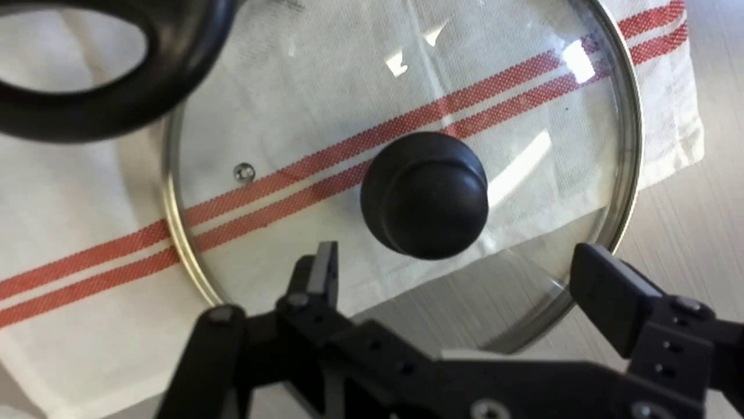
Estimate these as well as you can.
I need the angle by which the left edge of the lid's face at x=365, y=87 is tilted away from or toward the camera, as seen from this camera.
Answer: Toward the camera by 5 deg.
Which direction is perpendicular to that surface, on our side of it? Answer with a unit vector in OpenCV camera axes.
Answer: (0.11, 0.28, -0.95)
